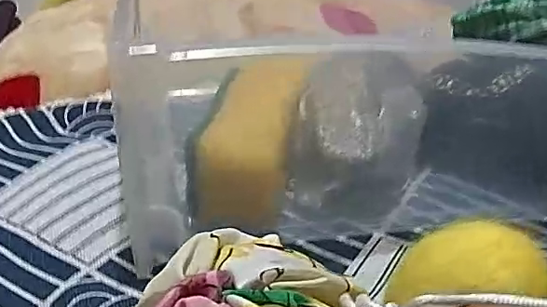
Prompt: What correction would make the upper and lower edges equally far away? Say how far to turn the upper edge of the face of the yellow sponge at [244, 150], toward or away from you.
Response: turn it 31 degrees away from me

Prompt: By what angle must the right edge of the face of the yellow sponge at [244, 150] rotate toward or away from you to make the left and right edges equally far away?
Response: turn it 13 degrees toward me

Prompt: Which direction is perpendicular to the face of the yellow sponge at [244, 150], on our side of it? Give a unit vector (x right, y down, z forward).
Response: (0.23, 0.52, -0.82)

